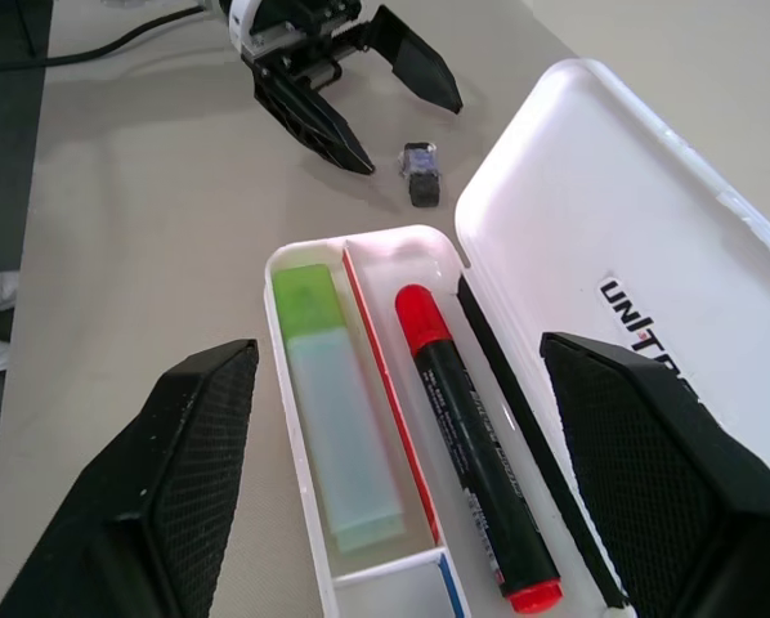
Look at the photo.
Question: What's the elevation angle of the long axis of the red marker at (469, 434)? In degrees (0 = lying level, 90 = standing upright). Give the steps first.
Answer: Ends: upper (405, 287); lower (544, 610)
Axis, lower to upper (right, down, forward): (-0.30, -0.77, 0.56)
Up: (0.09, -0.59, -0.80)
Result: 1 degree

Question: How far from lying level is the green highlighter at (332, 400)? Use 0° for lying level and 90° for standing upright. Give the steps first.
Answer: Ends: lower (374, 543); upper (294, 267)
Axis, upper to lower (right, down, forward): (0.31, 0.81, -0.49)
Up: (0.09, -0.59, -0.80)
Result: 3 degrees

